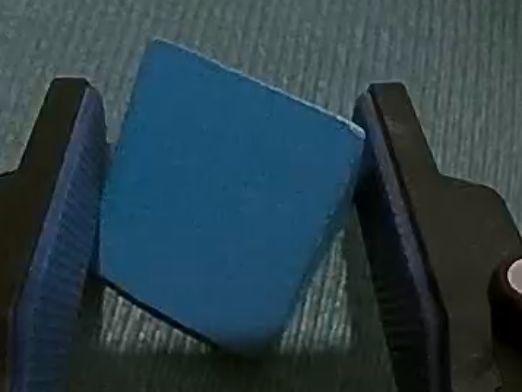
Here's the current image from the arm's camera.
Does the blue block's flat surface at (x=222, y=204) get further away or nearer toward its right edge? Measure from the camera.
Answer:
nearer
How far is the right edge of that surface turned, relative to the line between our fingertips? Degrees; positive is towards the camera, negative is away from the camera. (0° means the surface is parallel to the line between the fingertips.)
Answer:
18
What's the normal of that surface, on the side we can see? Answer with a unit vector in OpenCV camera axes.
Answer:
(-0.24, 0.11, -0.96)
